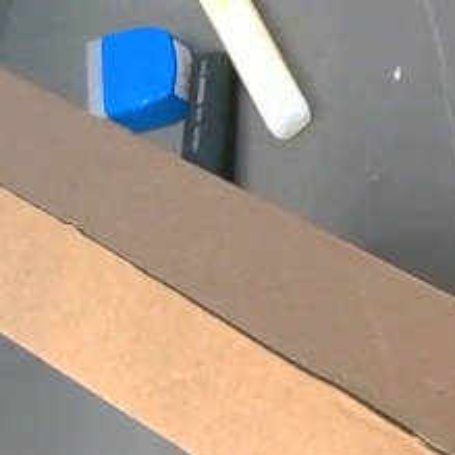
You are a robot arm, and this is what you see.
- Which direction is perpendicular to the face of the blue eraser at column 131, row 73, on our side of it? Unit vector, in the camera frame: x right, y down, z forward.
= (-0.61, -0.27, -0.74)
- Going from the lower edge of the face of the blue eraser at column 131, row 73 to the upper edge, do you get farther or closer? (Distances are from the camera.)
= farther
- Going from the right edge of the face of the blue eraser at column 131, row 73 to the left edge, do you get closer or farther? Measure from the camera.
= farther
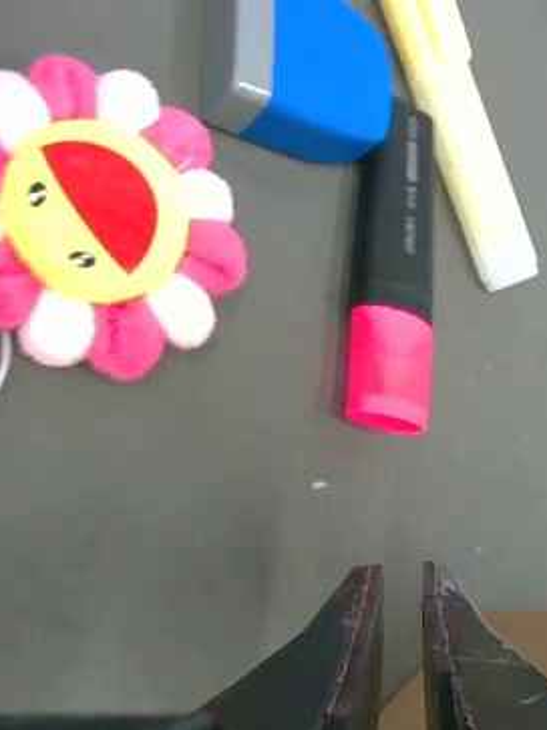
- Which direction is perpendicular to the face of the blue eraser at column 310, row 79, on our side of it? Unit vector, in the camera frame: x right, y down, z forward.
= (0.54, -0.20, -0.82)
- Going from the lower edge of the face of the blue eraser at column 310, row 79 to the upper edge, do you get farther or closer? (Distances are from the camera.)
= farther
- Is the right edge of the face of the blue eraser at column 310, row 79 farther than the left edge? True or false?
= true
